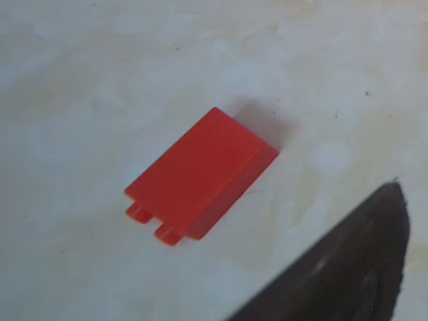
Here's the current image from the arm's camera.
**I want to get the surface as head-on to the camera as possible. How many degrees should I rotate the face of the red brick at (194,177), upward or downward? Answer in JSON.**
{"turn": "down", "degrees": 19}

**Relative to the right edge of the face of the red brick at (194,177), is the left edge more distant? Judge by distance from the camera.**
yes

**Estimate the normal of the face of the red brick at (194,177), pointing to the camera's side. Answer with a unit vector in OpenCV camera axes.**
x=-0.45, y=-0.30, z=-0.84

